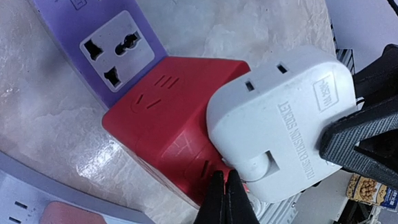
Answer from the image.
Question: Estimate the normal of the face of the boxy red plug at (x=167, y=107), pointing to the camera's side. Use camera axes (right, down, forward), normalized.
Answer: [-0.43, -0.68, -0.59]

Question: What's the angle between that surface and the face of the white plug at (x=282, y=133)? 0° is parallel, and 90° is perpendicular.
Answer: 85 degrees.

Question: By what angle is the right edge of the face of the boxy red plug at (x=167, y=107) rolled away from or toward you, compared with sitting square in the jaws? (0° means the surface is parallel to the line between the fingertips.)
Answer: 21 degrees toward me.

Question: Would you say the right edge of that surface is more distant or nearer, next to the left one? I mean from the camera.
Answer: Nearer.

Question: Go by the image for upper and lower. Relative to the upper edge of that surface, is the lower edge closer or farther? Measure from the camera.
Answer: Closer.

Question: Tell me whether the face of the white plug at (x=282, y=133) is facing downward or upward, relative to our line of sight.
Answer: Downward.

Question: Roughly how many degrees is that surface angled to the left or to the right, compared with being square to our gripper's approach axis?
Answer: 6 degrees to the right.

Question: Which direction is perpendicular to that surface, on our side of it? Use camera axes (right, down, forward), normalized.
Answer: [0.03, 0.56, -0.83]

